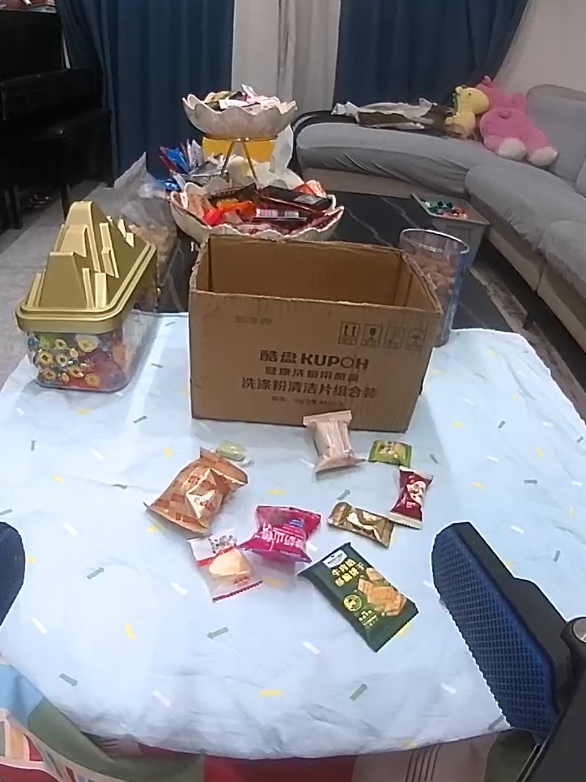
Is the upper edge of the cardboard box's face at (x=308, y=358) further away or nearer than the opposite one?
Nearer
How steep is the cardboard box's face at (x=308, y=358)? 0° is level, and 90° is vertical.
89°
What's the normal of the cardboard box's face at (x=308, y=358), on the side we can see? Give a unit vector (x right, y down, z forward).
(0.01, 0.63, -0.77)
